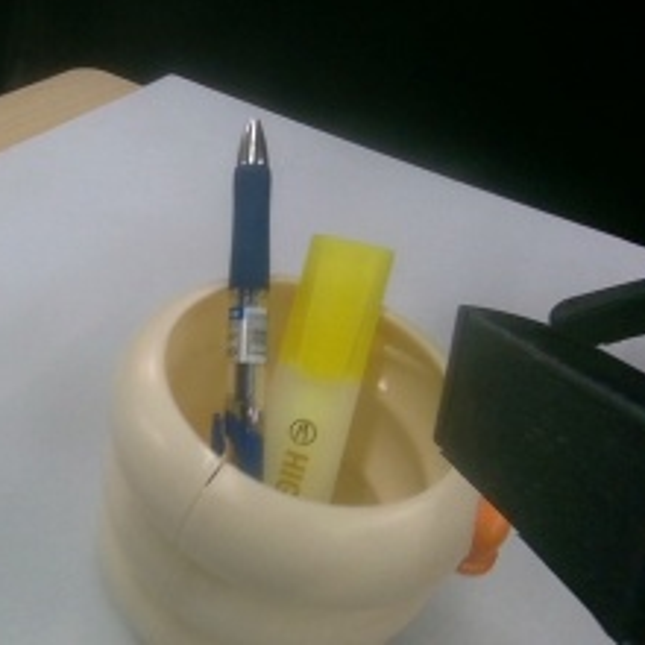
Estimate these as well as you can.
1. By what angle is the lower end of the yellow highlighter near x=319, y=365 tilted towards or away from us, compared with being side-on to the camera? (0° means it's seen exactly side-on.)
7 deg away from us.
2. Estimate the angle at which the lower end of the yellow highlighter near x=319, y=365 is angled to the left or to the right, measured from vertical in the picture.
13 deg to the left.
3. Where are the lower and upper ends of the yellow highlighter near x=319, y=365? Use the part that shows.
x=289, y=493 and x=349, y=238
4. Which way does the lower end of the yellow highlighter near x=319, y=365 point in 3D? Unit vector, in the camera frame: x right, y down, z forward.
[-0.22, 0.97, 0.05]
